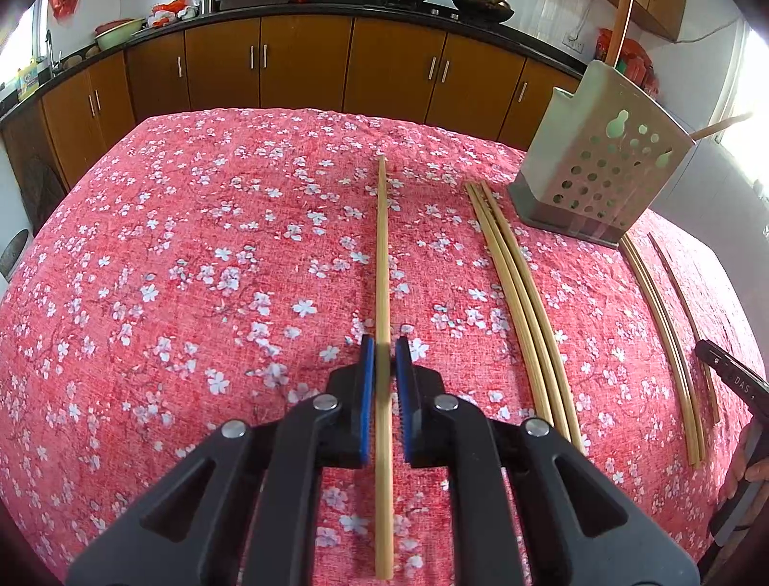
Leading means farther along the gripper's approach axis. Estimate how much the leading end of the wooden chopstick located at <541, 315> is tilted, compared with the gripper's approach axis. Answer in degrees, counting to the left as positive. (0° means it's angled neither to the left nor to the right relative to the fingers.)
4
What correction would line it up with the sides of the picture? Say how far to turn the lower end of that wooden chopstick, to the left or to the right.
Turn it left by 20 deg.
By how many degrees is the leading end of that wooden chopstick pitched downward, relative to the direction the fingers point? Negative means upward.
-36
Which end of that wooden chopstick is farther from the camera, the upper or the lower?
Upper.
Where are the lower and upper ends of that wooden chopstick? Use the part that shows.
<578, 455> and <481, 182>
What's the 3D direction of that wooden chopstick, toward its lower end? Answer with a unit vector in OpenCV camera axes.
(0.06, 0.82, -0.57)
